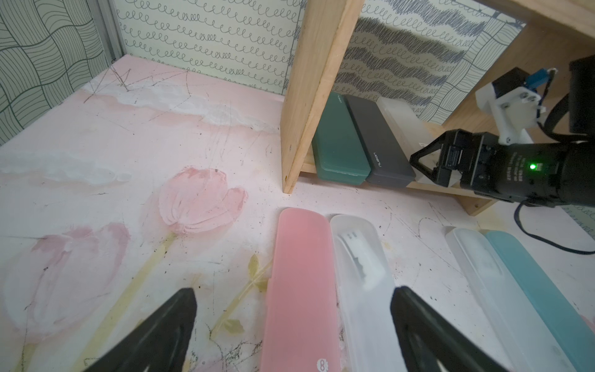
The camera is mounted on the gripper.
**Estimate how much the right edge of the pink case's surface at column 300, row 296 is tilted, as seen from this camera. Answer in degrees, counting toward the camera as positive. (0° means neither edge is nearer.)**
-17

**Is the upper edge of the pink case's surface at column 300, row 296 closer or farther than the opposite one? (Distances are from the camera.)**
farther

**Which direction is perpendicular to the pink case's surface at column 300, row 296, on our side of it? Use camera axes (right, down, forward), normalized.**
[0.28, -0.65, -0.71]

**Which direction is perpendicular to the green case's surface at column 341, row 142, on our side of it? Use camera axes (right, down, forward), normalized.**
[0.26, -0.62, -0.74]

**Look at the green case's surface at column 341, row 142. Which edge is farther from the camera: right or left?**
right

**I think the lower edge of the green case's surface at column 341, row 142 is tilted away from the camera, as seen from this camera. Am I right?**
no

